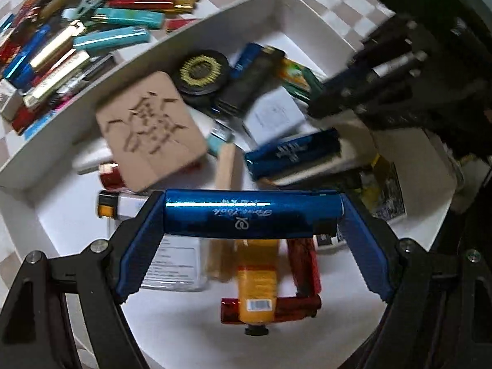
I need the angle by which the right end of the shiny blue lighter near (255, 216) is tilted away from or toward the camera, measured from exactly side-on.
0 deg
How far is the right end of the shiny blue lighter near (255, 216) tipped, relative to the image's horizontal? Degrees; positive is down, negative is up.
1
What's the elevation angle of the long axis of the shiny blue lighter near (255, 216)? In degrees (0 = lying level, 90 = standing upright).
11 deg
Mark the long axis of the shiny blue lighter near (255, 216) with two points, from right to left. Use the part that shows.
(346, 213) and (164, 211)
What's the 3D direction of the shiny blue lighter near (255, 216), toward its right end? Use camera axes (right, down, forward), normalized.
x=1.00, y=0.02, z=-0.03
